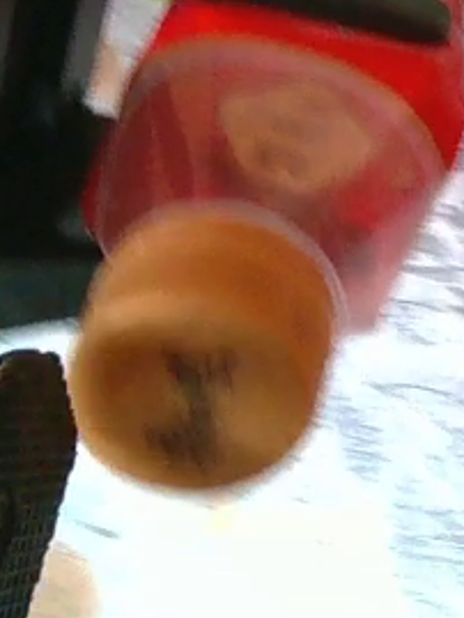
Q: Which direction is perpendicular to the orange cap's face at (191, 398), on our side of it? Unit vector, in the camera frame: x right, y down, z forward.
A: x=-0.21, y=0.42, z=-0.88
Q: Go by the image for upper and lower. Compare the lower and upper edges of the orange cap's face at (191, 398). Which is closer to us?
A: the upper edge
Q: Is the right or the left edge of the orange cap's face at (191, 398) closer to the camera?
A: the right edge
